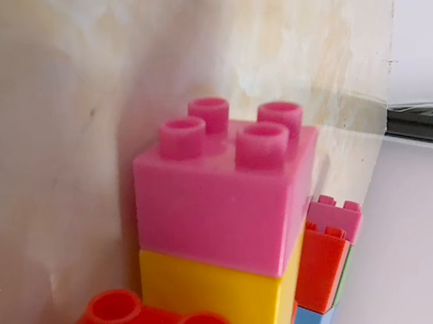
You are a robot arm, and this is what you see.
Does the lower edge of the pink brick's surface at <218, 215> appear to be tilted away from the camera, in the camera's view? Yes.
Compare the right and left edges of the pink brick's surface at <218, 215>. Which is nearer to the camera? The right edge.
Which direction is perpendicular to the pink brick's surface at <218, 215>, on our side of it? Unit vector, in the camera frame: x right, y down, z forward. (-0.29, 0.28, -0.91)
